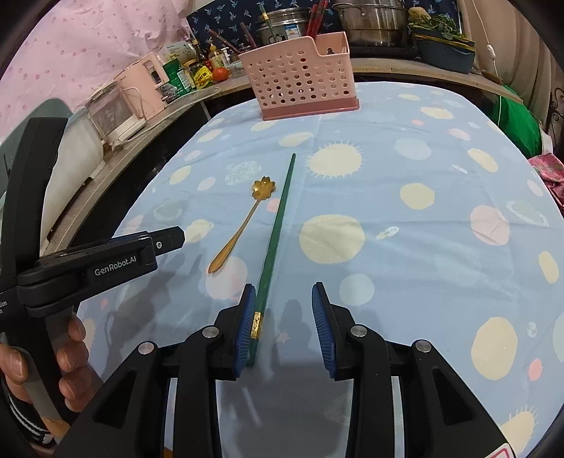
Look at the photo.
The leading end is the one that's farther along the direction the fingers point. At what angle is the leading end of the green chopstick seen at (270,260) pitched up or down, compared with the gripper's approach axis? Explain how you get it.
Ends: upper (294,153); lower (248,366)
Axis, lower to upper (right, down, forward): (0.15, -0.77, 0.62)
Fingers: (0.00, -0.22, 0.98)
Result: 38 degrees up.
